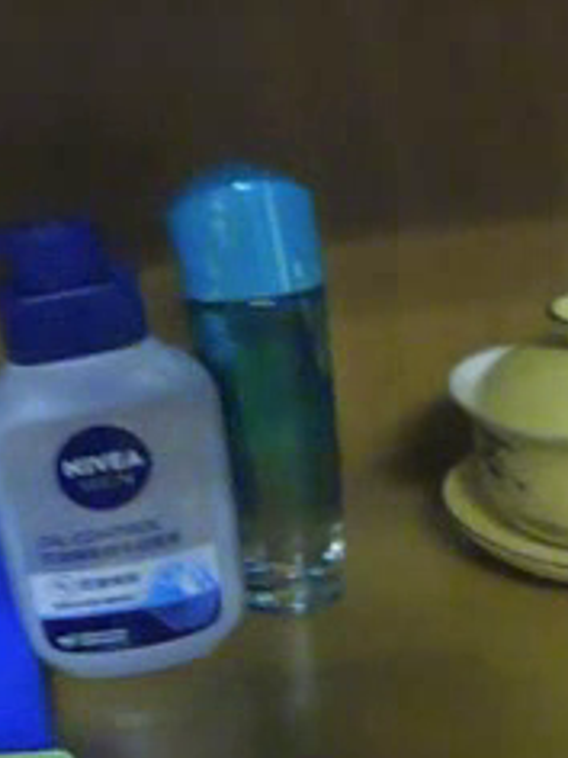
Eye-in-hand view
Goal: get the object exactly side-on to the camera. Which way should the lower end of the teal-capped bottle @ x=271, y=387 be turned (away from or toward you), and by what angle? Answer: turn it toward me by 24°
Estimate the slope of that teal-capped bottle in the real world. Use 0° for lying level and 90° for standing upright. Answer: 90°
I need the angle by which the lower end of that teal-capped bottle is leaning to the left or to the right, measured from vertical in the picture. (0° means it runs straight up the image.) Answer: to the right by 9°
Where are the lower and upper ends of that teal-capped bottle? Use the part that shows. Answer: x=296, y=612 and x=229, y=165
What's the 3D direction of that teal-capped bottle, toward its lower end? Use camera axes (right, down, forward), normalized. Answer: [0.10, 0.92, 0.38]
